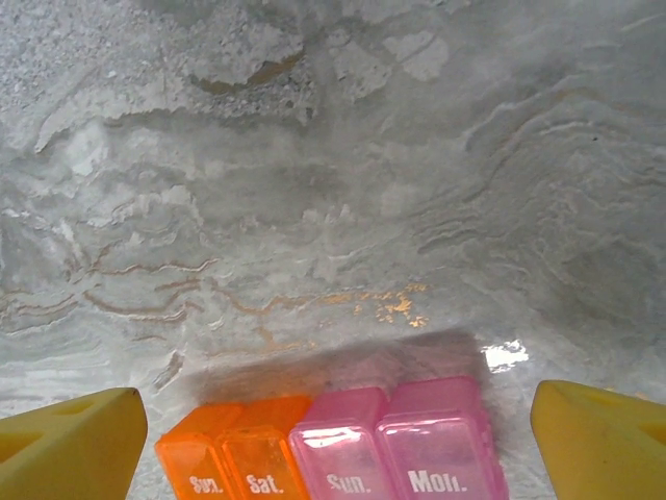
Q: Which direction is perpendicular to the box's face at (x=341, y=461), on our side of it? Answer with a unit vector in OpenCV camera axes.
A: (-0.28, 0.28, -0.92)
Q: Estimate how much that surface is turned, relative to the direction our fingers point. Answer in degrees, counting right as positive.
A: -16
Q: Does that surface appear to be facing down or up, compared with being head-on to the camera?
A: Down
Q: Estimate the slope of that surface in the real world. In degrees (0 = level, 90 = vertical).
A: 4 degrees
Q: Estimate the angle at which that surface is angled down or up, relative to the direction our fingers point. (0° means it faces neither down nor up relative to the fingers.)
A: 9 degrees up
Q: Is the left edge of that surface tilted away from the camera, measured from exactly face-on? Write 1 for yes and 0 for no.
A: 1
